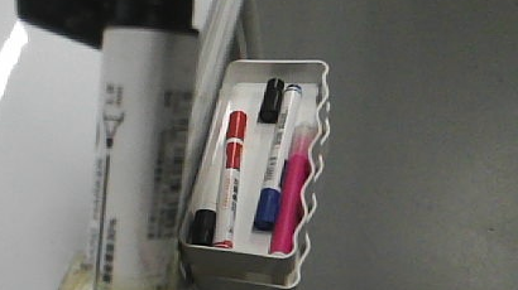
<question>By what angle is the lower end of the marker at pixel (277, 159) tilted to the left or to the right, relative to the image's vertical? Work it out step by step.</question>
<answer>Ends: lower (261, 230); upper (294, 84)
Result: 13° left</answer>
